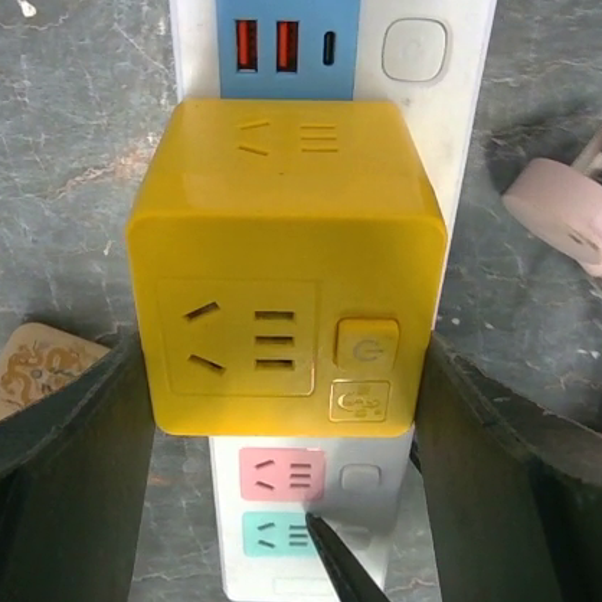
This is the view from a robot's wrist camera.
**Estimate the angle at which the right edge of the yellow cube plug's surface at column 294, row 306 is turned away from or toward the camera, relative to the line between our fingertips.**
0°

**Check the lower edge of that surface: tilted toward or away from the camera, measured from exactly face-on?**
away from the camera

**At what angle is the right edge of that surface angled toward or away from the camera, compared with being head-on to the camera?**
0°

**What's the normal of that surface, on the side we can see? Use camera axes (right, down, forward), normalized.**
[0.01, 0.57, -0.82]

